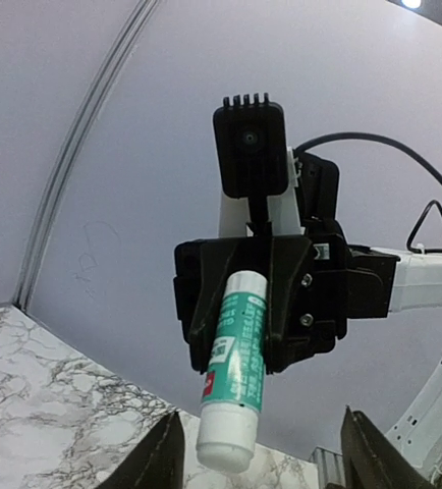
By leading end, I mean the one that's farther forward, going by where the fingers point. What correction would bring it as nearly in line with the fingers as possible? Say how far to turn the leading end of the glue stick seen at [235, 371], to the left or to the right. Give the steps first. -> Ends: upper [249, 270]; lower [221, 471]
Axis, lower to upper (right, down, forward): [0.16, -0.58, 0.80]
Fingers: [0.11, -0.40, 0.91]
Result: turn it to the left by 4 degrees
